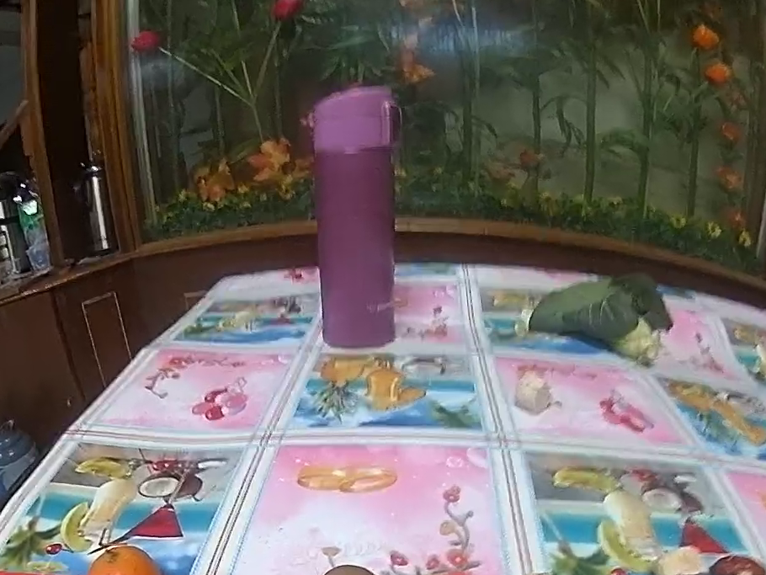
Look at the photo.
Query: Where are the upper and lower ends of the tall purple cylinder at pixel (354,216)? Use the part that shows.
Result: (352,87) and (356,348)
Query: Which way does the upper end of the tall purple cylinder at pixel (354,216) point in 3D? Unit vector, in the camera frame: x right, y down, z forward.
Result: (0.01, -0.96, -0.29)
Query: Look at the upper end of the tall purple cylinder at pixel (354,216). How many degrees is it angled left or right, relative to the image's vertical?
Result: left by 1°
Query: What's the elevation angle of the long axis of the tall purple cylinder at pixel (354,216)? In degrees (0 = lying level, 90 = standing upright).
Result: 88°
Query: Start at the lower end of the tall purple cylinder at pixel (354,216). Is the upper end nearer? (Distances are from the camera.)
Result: yes
